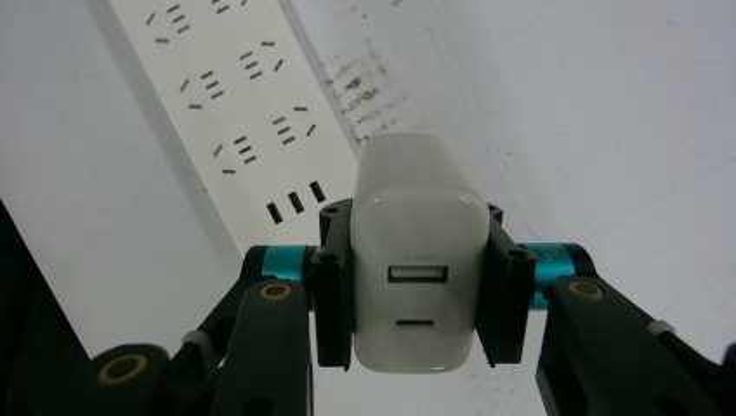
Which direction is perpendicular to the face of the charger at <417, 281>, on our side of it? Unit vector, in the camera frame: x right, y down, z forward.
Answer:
(0.01, 0.34, -0.94)
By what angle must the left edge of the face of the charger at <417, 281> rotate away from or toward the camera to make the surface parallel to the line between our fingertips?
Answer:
0 degrees
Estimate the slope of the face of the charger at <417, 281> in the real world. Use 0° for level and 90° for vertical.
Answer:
18 degrees
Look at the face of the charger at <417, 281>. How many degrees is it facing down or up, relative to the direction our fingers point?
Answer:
down by 2 degrees
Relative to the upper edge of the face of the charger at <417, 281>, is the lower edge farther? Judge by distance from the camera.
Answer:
yes
